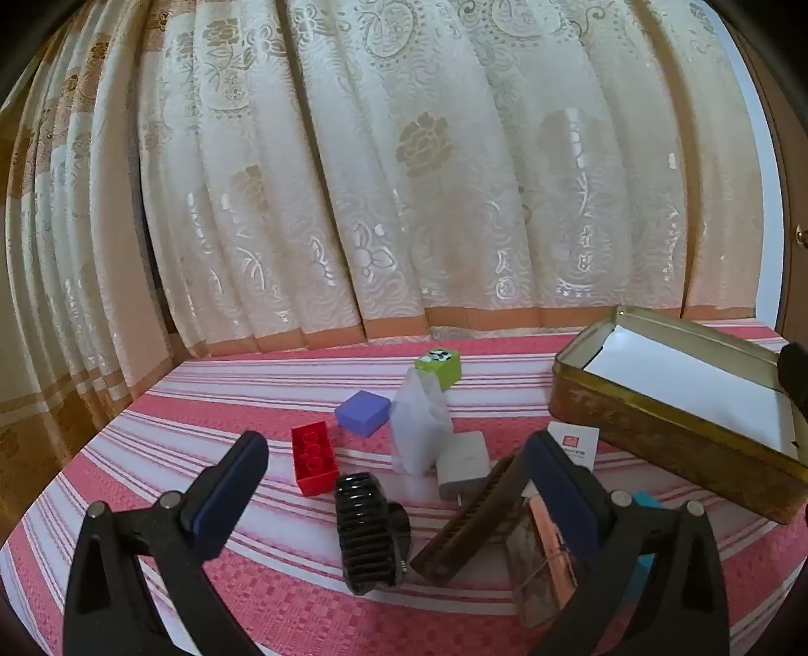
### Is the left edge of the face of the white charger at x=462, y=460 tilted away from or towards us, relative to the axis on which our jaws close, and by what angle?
away by 9°

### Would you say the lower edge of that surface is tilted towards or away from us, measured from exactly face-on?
towards

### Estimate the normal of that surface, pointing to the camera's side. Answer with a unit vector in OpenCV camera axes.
[-0.13, -0.91, -0.39]

